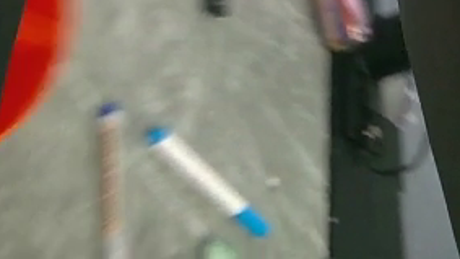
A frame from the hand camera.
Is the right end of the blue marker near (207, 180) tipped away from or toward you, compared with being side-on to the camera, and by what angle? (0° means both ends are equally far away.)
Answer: Away from me by 35 deg.
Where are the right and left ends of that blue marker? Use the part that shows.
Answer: (267, 234) and (150, 129)
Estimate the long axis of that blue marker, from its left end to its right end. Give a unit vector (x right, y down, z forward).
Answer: x=0.62, y=0.56, z=0.56
